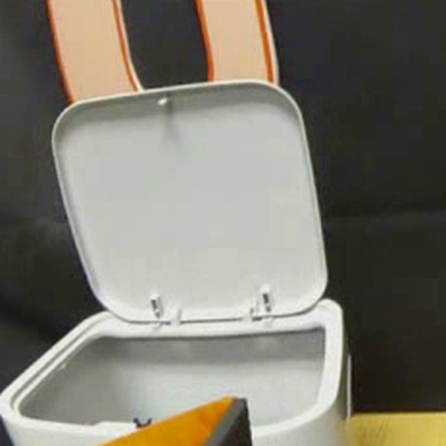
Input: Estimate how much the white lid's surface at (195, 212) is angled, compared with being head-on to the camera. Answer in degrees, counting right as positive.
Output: -14
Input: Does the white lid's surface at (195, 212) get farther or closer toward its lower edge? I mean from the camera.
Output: Farther
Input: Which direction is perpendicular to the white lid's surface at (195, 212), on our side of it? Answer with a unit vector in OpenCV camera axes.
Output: [-0.19, 0.33, -0.92]
